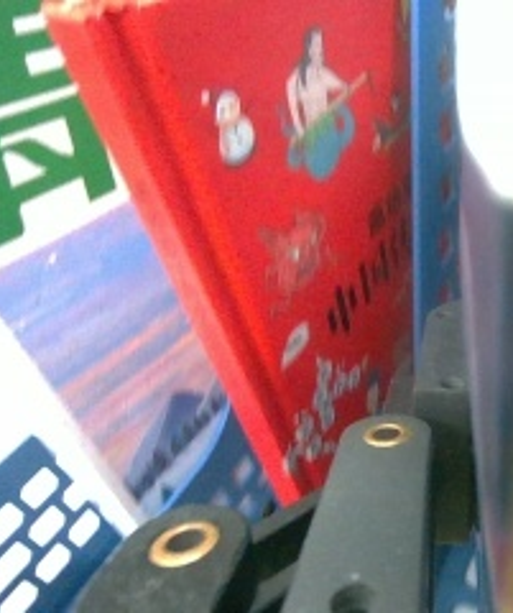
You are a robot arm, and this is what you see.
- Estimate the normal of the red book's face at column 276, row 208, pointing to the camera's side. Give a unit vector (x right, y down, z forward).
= [0.74, 0.25, -0.62]
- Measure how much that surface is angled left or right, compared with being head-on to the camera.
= 50 degrees right
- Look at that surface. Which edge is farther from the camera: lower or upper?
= the lower edge
